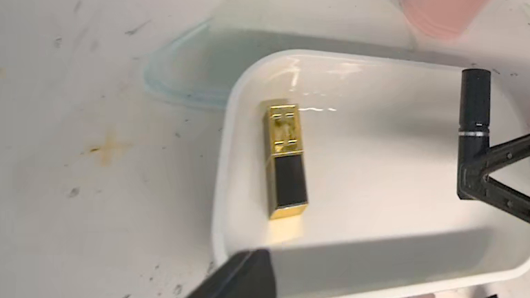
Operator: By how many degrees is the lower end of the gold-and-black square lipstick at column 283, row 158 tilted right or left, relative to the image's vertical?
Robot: 5 degrees right.
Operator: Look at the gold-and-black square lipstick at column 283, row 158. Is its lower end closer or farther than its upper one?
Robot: Closer.
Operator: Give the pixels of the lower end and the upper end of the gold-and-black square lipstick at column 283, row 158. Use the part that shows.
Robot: column 288, row 216 and column 279, row 104
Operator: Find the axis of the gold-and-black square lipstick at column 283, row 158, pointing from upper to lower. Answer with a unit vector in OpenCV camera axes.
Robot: x=0.12, y=0.94, z=-0.33
